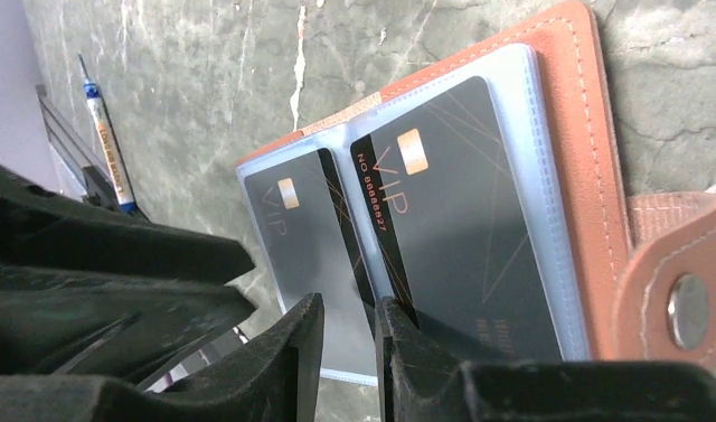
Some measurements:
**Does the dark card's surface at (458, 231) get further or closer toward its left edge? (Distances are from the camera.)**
Further

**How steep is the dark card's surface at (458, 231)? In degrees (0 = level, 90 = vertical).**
0°

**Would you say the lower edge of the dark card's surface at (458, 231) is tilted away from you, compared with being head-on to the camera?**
Yes

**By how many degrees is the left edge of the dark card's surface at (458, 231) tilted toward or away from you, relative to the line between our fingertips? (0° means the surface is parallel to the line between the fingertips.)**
46° away from me

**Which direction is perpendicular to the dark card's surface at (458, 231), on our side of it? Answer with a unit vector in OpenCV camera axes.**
[-0.74, 0.24, -0.63]

